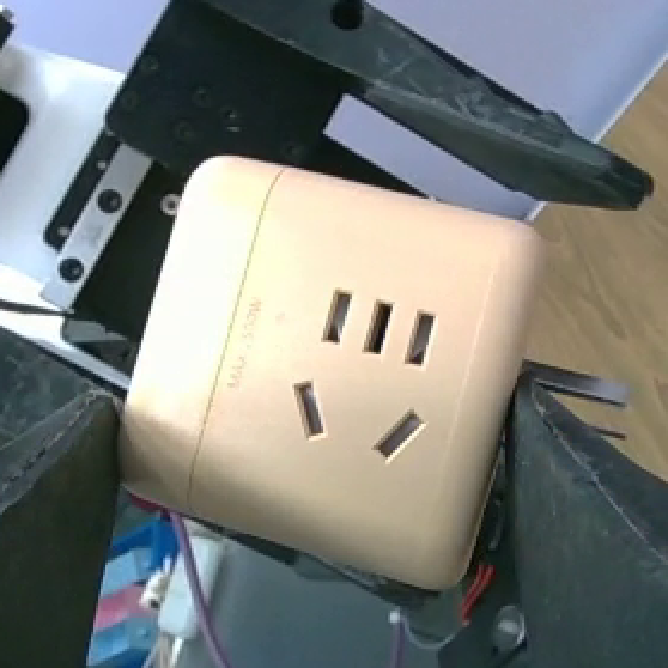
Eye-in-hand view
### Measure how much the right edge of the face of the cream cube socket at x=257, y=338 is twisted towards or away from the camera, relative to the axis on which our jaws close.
towards by 8°

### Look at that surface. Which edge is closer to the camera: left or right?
right

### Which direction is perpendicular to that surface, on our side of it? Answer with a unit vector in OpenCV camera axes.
[-0.17, -0.08, -0.98]

